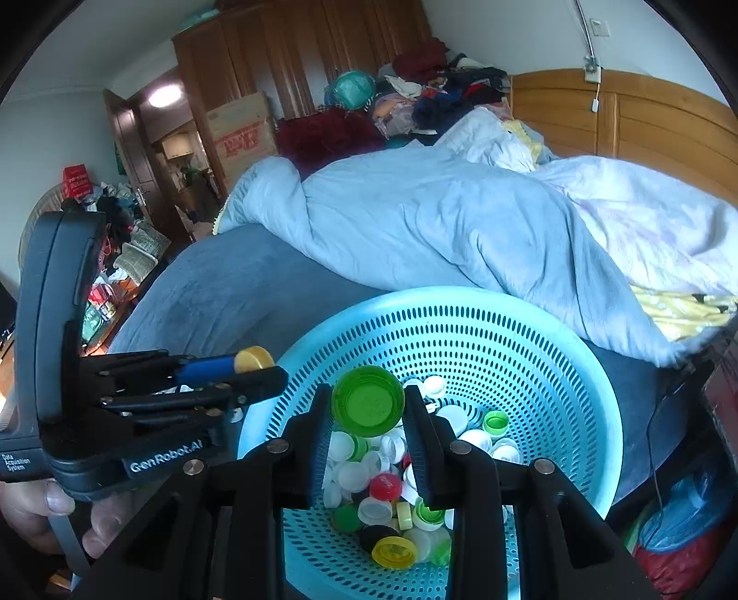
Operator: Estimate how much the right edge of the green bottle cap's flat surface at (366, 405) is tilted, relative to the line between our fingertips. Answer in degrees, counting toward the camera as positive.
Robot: 5
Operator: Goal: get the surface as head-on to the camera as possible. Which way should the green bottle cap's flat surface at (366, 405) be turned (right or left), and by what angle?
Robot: Turn it right by 4°
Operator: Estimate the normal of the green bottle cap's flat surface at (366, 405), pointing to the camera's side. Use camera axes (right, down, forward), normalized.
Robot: [-0.06, -0.41, -0.91]
